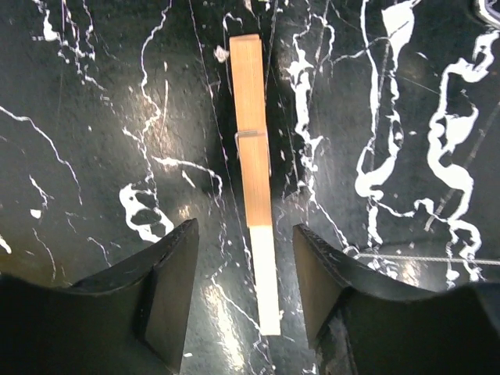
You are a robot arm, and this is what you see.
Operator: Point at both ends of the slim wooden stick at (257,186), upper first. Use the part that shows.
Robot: (246,34) and (268,336)
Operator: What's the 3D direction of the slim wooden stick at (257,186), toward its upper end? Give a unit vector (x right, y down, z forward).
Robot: x=-0.08, y=-0.86, z=-0.50
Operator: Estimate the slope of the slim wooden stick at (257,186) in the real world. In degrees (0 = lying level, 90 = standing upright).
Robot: 6 degrees
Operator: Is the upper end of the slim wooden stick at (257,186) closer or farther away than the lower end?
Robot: closer
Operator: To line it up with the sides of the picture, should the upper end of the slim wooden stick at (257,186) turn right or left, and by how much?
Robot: turn it right by 4 degrees
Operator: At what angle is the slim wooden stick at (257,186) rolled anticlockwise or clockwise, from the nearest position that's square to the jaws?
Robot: anticlockwise by 5 degrees
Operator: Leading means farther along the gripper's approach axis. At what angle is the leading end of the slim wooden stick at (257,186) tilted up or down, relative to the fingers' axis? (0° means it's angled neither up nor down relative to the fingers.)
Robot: up by 71 degrees
